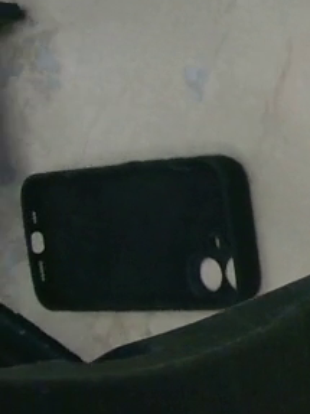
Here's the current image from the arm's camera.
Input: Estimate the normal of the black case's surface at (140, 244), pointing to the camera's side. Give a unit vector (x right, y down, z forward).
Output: x=-0.79, y=0.17, z=-0.59
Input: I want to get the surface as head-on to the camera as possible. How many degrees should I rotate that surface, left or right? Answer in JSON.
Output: {"turn": "right", "degrees": 54}
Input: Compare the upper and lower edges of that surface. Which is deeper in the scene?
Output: The lower edge.
